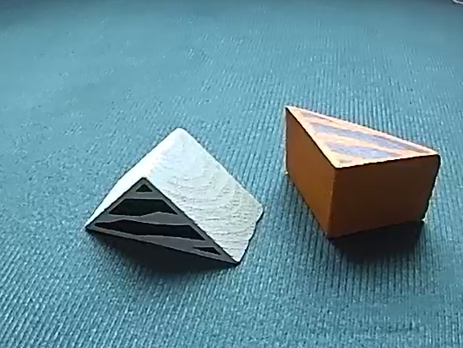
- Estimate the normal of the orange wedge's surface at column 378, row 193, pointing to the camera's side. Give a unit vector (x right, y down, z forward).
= x=0.27, y=0.56, z=-0.78
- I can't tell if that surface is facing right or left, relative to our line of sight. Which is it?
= Right
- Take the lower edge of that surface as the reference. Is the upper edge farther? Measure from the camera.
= Nope
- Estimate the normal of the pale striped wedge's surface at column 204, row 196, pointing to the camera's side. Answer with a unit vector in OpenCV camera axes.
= x=0.65, y=-0.47, z=-0.60
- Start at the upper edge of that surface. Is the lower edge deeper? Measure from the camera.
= Nope
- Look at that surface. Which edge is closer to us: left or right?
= The left edge
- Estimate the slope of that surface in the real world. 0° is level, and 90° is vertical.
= 44°
